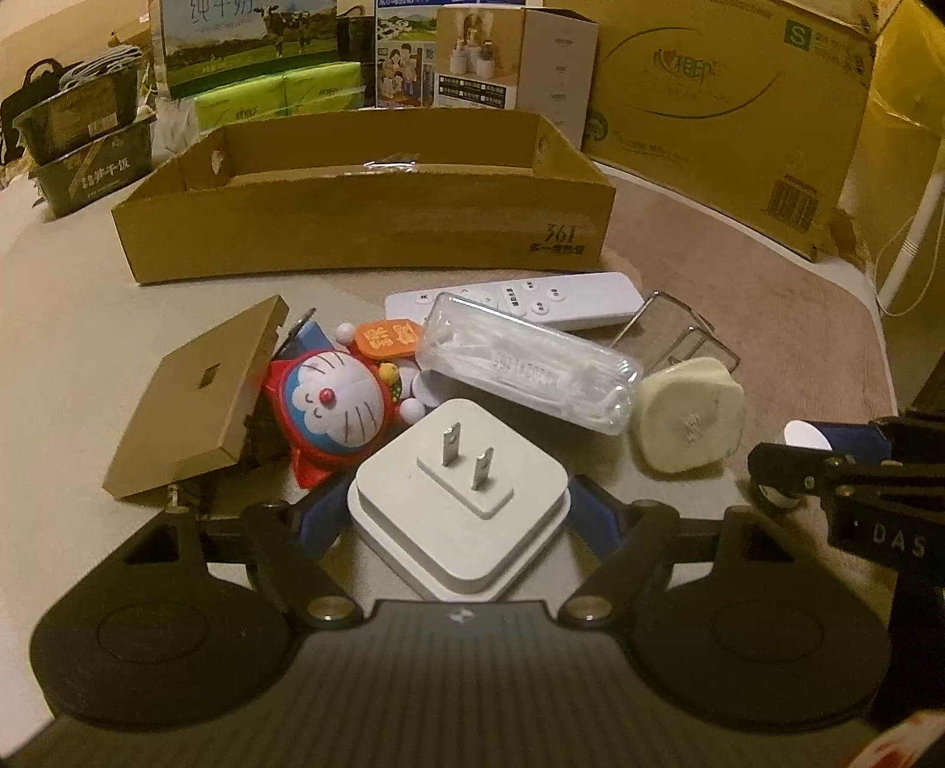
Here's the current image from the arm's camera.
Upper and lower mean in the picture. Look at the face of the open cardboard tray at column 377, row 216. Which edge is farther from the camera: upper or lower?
lower
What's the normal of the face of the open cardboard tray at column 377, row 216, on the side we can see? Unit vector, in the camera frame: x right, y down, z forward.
(0.09, 0.73, -0.67)
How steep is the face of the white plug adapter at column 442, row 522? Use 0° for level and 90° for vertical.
1°
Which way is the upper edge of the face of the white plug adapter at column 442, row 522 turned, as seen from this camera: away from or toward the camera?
away
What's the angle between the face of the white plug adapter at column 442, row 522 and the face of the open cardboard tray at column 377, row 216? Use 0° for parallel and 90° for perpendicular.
89°
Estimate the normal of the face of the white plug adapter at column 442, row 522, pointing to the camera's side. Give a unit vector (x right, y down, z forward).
(0.09, -0.69, -0.72)
